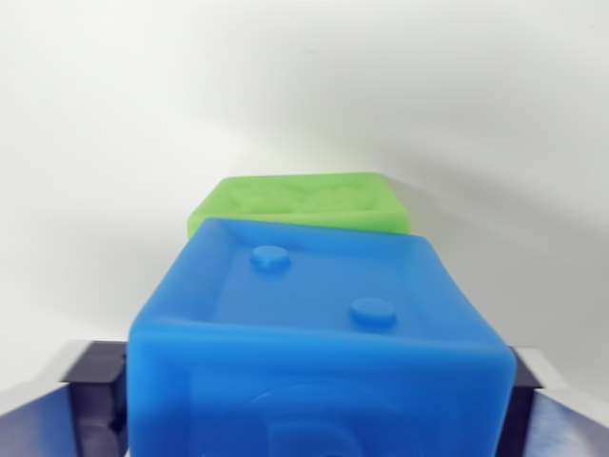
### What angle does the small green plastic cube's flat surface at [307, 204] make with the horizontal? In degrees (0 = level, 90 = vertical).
88°.

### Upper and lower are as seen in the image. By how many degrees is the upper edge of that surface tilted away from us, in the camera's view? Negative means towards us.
75

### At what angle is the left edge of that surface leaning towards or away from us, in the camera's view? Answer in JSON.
{"direction": "away", "degrees": 5}

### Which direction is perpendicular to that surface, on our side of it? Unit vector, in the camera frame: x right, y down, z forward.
[-0.02, -0.95, -0.31]

